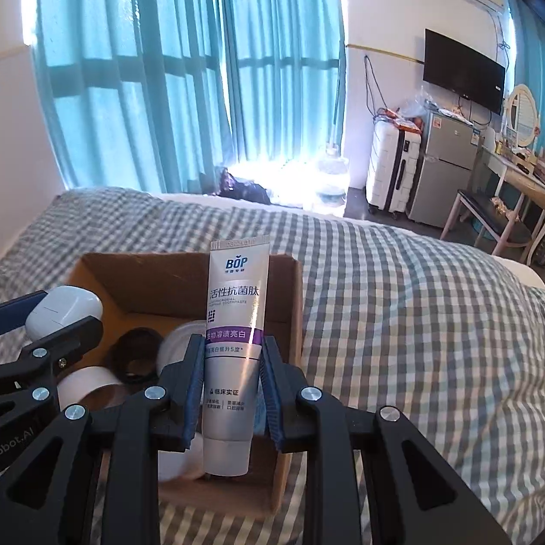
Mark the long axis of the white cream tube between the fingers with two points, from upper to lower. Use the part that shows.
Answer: <238, 233> and <224, 475>
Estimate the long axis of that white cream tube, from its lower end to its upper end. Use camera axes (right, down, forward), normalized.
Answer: (0.01, -0.94, 0.34)
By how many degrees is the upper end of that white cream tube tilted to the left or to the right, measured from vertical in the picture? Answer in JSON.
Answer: {"direction": "right", "degrees": 3}
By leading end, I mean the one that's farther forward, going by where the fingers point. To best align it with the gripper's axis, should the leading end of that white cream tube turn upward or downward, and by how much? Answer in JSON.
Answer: {"turn": "down", "degrees": 56}
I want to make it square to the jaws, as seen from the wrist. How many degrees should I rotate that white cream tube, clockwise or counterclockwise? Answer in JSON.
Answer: {"turn": "CCW", "degrees": 4}
